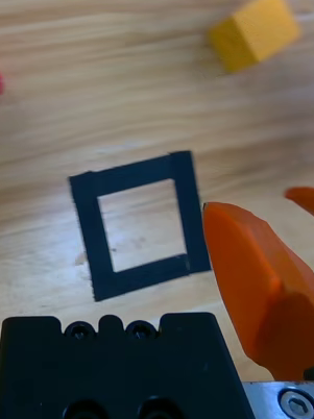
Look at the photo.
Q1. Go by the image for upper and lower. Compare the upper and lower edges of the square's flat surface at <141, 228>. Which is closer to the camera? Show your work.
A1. Normal (right, down, forward): (0.35, 0.11, -0.93)
Result: The upper edge

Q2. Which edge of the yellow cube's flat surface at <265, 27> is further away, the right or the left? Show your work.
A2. Normal (right, down, forward): (0.35, 0.11, -0.93)
Result: The right edge

